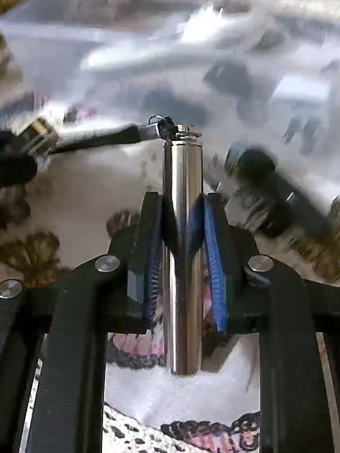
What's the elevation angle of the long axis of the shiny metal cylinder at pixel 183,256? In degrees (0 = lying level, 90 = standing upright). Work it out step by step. Ends: lower 184,374; upper 182,135
Axis, upper to lower (right, down, forward): [0.01, 1.00, 0.06]
Up: [-0.13, -0.42, -0.90]
Result: 29 deg
